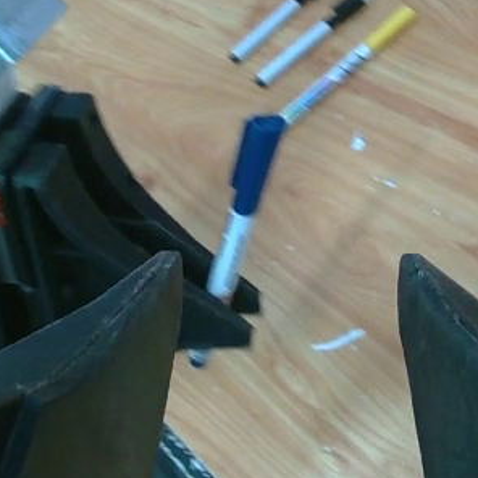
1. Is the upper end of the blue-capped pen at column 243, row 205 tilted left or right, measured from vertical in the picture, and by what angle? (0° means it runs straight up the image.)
14° right
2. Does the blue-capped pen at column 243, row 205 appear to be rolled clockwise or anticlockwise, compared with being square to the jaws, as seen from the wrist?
clockwise
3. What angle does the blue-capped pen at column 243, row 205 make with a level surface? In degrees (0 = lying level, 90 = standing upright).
48°
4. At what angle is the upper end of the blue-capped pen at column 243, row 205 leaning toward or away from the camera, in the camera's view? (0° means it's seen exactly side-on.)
43° toward the camera
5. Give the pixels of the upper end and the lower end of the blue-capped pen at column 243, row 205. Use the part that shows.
column 267, row 112 and column 220, row 300
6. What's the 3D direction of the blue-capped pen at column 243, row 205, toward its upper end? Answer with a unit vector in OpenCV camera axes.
(0.17, -0.68, -0.71)
